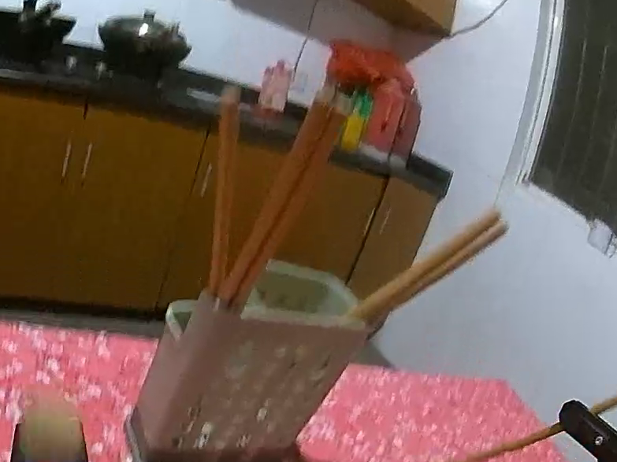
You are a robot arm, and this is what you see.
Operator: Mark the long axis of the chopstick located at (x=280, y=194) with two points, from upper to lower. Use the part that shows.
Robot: (x=330, y=87) and (x=222, y=300)
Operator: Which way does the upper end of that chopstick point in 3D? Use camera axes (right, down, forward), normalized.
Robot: x=0.44, y=-0.67, z=-0.59
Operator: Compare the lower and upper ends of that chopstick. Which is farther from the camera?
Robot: the lower end
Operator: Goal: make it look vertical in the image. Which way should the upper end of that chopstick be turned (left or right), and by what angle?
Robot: turn it left by 27°
